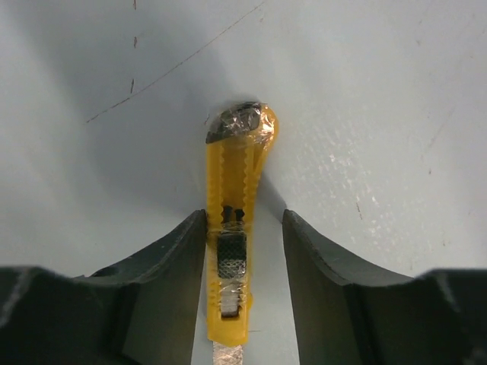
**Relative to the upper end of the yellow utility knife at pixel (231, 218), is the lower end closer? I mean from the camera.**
No

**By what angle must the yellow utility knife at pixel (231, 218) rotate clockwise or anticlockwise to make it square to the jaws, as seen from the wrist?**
Turn it anticlockwise by 5°

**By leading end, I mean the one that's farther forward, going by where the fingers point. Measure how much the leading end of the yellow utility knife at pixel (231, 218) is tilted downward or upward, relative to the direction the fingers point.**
Up by 51°

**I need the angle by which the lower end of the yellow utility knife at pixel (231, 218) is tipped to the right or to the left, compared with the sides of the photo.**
Left by 3°

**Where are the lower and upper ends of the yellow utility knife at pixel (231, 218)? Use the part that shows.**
(225, 346) and (237, 101)

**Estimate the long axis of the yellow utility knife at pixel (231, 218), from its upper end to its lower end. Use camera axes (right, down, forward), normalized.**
x=-0.06, y=0.98, z=0.21

